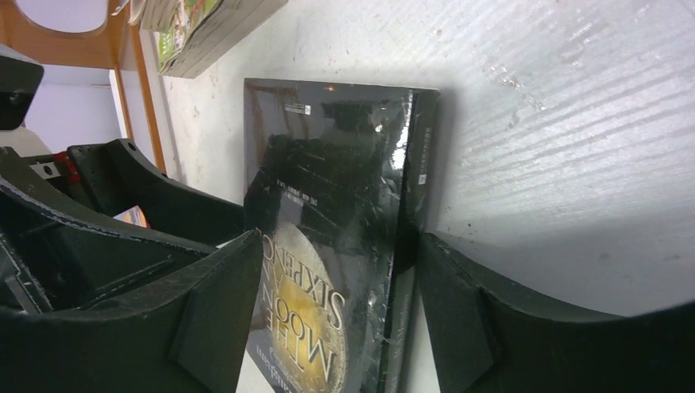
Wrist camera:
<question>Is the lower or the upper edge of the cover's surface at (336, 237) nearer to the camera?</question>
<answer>Upper.</answer>
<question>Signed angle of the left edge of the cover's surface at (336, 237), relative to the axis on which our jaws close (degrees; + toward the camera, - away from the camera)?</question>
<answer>-51</answer>
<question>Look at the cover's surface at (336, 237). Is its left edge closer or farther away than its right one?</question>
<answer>Farther away.</answer>
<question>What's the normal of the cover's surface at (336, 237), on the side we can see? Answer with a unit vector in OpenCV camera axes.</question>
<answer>(-0.77, 0.10, -0.63)</answer>
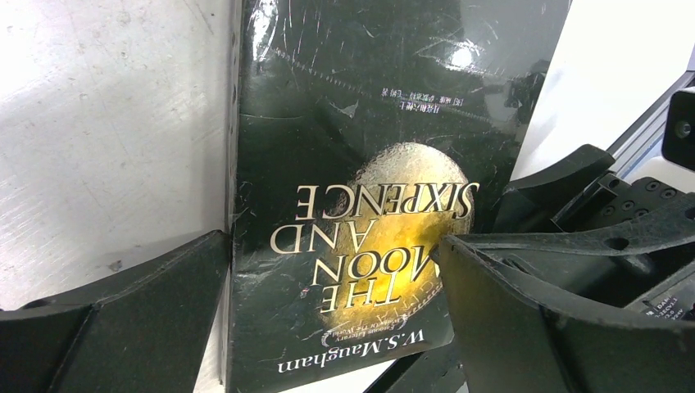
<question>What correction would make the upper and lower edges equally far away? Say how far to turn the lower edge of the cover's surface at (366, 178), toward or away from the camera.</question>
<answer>Turn it toward the camera by 23 degrees.</answer>
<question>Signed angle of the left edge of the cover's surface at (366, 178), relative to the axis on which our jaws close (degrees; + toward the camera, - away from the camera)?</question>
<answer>26</answer>
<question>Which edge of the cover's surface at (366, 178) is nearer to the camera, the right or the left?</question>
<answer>Left.</answer>
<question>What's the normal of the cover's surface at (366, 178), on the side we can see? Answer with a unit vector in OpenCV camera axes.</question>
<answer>(0.43, 0.38, -0.82)</answer>
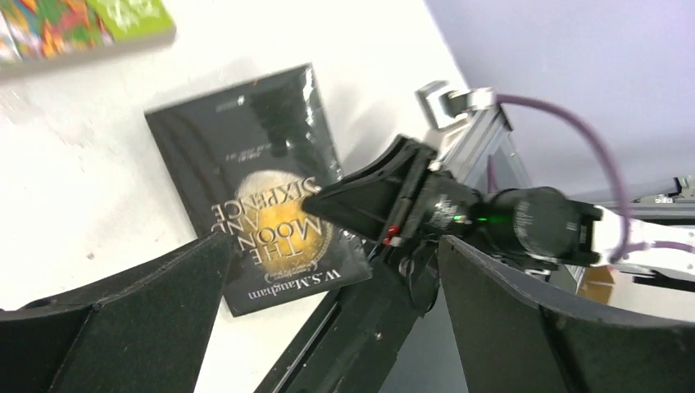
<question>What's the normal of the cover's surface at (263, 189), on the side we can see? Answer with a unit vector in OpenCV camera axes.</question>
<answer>(0.16, 0.22, -0.96)</answer>
